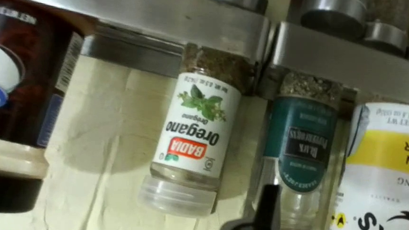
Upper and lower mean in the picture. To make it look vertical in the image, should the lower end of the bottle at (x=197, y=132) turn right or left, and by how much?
Turn it 14 deg right.
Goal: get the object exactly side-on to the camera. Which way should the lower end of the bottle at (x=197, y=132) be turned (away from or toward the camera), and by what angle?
Turn it 6 deg away from the camera.
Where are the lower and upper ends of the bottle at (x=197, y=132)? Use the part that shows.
(x=177, y=215) and (x=218, y=48)
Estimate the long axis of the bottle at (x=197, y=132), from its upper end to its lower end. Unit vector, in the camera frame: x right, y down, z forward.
x=-0.24, y=0.96, z=-0.15
